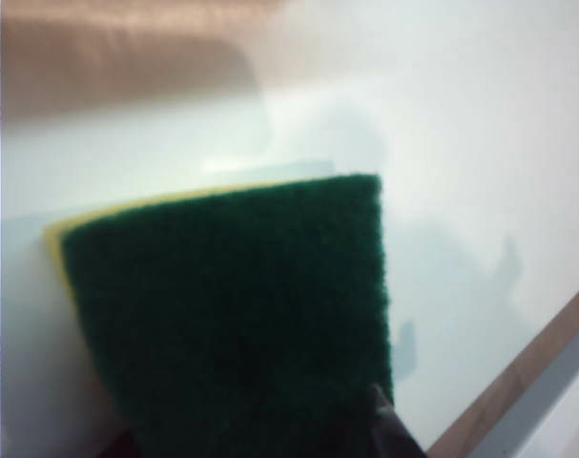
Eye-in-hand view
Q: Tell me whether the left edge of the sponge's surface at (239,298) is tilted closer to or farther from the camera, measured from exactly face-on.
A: Closer.
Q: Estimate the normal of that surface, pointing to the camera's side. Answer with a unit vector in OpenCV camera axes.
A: [0.56, -0.01, -0.83]
